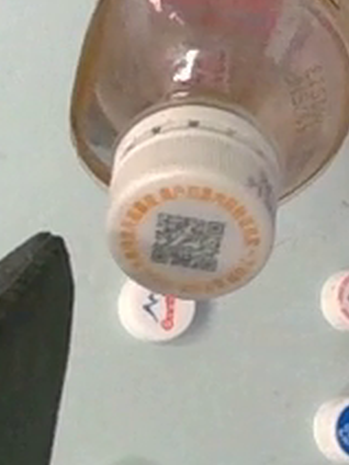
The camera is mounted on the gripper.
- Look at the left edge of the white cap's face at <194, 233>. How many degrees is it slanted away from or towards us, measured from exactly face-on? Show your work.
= Normal (right, down, forward): [-0.10, 0.63, -0.77]
Result: away by 6°
